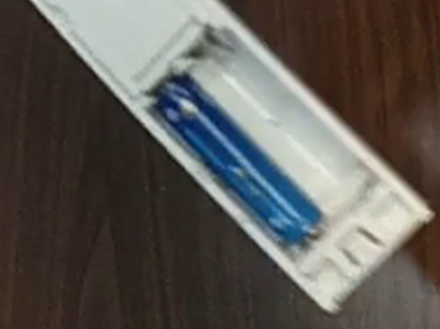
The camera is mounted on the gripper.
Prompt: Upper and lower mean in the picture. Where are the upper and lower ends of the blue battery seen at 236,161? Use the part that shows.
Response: 162,84 and 311,237

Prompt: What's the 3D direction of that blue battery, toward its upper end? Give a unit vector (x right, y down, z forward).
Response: (-0.69, -0.72, 0.13)

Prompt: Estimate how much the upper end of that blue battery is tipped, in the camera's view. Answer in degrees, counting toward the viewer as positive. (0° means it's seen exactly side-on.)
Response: -7

